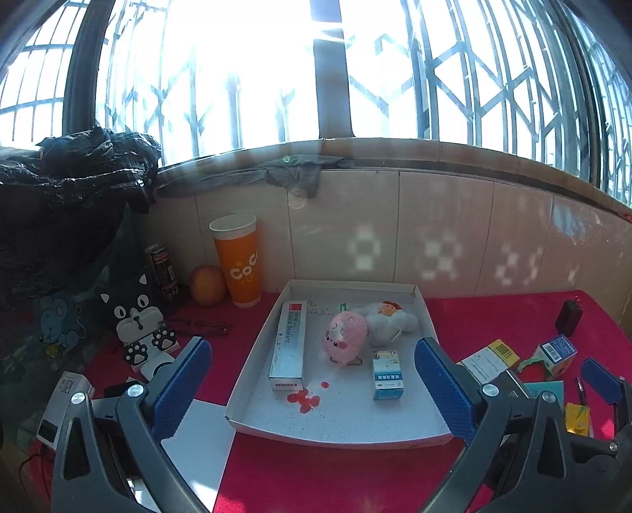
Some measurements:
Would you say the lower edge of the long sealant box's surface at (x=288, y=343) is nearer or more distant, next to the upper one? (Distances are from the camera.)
Nearer
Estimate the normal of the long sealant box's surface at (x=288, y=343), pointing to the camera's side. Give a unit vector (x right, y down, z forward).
(-0.04, -0.91, -0.42)
